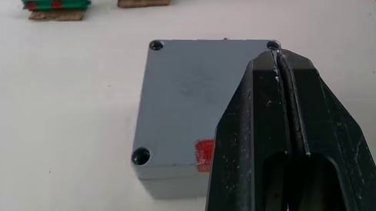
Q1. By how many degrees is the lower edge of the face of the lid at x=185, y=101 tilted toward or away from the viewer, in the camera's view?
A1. 28 degrees toward

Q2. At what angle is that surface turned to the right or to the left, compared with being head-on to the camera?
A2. 2 degrees left

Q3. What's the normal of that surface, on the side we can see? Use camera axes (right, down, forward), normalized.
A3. (-0.03, -0.46, -0.89)

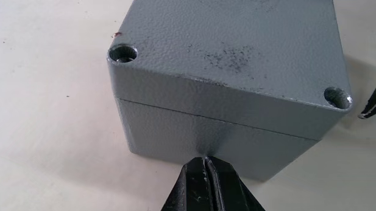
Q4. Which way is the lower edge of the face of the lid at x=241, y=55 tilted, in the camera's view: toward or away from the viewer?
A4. toward

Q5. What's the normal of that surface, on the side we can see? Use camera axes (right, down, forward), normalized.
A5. (0.14, -0.60, -0.79)

